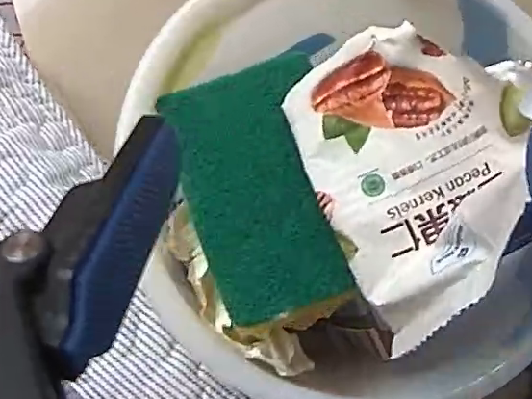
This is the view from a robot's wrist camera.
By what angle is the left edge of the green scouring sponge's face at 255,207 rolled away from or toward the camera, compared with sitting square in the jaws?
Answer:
1° toward the camera
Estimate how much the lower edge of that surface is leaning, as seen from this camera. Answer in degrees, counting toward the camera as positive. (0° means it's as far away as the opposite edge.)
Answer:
16
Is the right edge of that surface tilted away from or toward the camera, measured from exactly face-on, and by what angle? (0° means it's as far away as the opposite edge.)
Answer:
6° toward the camera
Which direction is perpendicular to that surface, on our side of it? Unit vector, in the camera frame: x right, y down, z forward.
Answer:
(-0.09, -0.29, -0.95)
